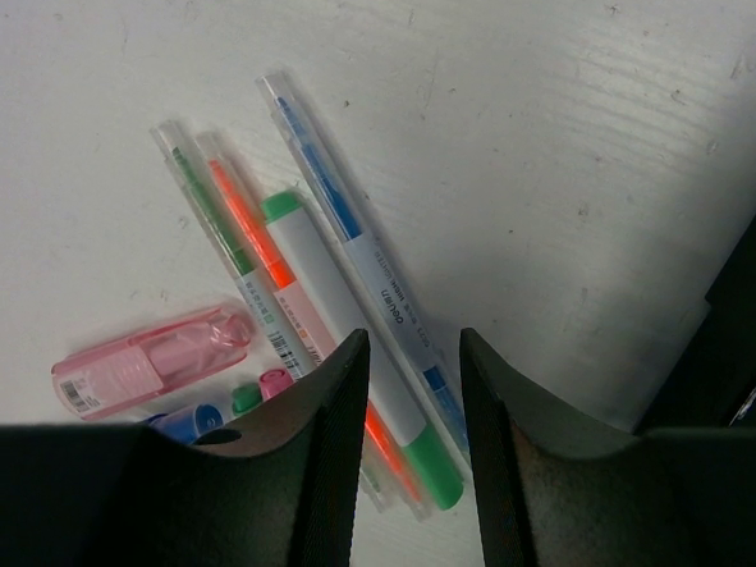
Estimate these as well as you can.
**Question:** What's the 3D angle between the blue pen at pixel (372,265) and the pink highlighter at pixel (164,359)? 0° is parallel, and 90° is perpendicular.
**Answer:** 85 degrees

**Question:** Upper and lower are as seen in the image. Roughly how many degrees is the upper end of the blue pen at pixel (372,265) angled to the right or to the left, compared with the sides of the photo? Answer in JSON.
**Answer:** {"direction": "left", "degrees": 29}

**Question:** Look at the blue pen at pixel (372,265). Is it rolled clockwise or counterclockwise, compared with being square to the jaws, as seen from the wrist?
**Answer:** CCW

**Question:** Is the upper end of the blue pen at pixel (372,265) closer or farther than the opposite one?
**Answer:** Closer

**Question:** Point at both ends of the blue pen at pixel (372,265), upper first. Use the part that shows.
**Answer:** (266,75) and (475,449)

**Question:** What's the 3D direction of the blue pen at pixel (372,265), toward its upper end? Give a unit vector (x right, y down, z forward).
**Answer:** (-0.48, -0.86, -0.19)

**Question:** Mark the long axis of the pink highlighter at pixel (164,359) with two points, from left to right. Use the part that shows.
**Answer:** (58,400) and (252,324)

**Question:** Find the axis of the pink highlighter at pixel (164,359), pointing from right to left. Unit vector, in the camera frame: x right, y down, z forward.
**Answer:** (-0.90, 0.35, 0.26)

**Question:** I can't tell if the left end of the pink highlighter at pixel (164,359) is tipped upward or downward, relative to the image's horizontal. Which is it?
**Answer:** Down

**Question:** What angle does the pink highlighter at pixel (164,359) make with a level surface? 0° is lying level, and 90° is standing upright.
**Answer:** 7 degrees

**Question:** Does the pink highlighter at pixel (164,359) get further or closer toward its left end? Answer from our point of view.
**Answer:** Further

